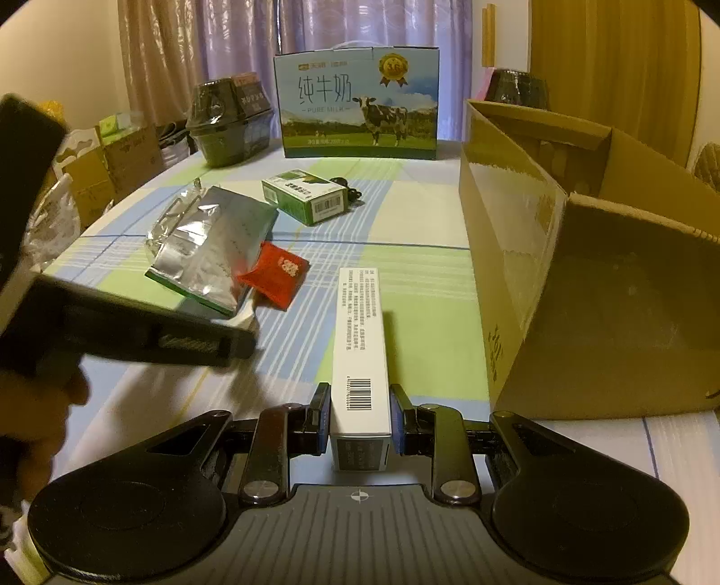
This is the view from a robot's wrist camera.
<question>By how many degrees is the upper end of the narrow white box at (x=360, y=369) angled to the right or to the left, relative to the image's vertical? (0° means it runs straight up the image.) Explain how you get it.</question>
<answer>Ends: upper (x=358, y=267); lower (x=362, y=471)
Result: 1 degree to the left</answer>
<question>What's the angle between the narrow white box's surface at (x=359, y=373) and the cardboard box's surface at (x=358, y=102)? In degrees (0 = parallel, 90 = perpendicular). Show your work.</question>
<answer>Normal (right, down, forward): (-0.01, -0.79, -0.61)
Other normal: (-0.19, 0.62, -0.76)
Result: 88 degrees</answer>
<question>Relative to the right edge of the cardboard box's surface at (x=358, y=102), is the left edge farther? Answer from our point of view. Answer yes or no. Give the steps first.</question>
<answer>Normal (right, down, forward): (-0.19, 0.62, -0.76)
Result: yes</answer>
